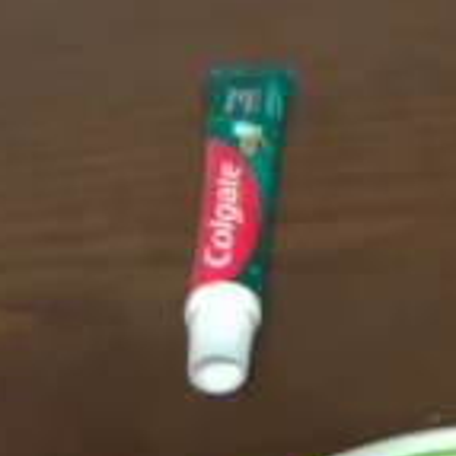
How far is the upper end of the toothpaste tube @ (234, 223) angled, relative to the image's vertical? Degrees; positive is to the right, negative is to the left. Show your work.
Ends: upper (250, 64); lower (216, 393)
Result: 6
